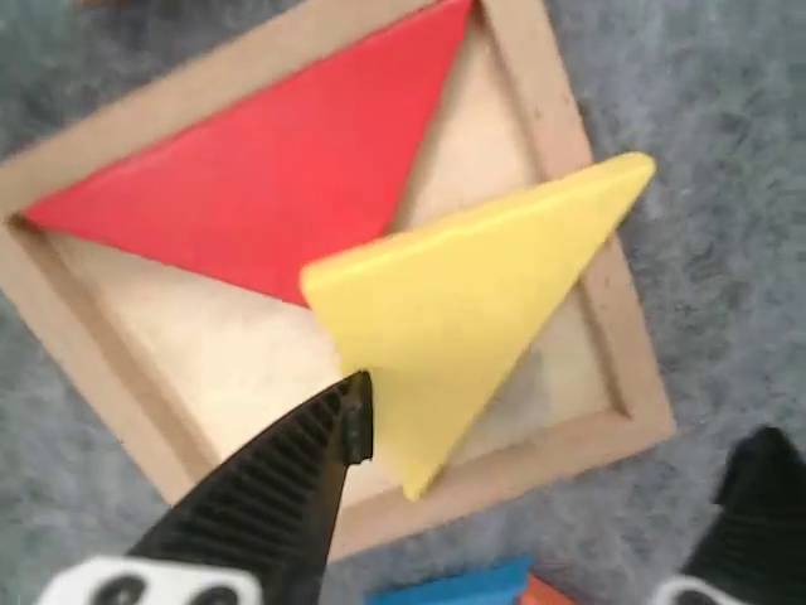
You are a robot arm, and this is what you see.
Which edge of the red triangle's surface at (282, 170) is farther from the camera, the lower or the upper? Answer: lower
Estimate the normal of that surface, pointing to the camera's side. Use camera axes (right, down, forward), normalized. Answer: (0.06, 0.43, -0.90)
